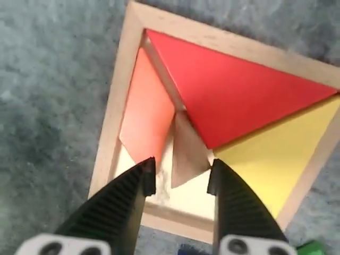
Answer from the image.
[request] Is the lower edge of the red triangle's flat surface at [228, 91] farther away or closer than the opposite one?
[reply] farther away
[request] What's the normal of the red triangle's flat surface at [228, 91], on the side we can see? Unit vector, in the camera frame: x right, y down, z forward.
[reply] [-0.10, 0.34, -0.93]
